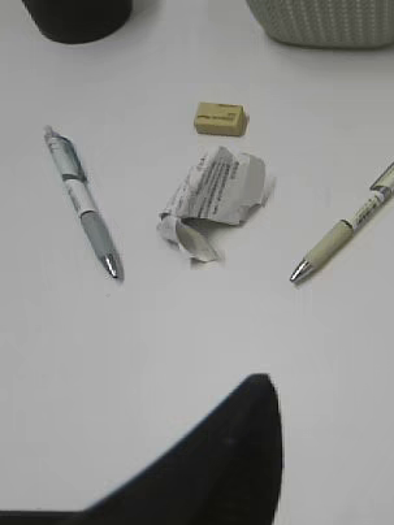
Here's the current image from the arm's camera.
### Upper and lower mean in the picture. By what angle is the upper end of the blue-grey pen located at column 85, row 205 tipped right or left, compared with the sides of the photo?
23 degrees left

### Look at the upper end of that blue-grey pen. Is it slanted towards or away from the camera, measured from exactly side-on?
away from the camera

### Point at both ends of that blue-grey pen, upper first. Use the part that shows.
column 51, row 125 and column 117, row 279

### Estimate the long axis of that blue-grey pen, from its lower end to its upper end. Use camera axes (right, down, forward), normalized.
(-0.34, -0.73, 0.60)

